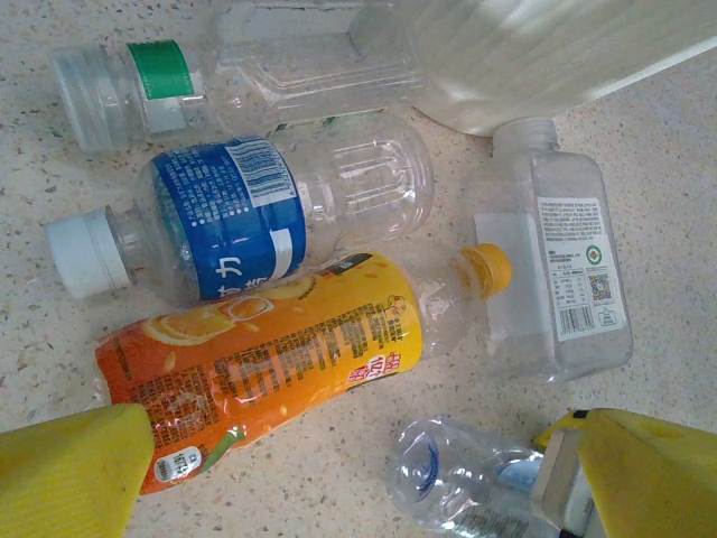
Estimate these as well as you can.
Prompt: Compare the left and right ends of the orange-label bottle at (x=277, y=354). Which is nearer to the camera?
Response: the left end

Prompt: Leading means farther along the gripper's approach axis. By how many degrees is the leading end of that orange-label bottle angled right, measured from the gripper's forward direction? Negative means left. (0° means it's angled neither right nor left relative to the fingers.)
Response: 53

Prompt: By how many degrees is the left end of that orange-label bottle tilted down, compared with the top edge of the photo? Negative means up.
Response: 25

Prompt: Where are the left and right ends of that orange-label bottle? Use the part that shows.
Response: (x=118, y=427) and (x=413, y=292)

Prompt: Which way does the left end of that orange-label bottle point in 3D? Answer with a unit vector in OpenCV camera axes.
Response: x=-0.81, y=0.32, z=-0.50

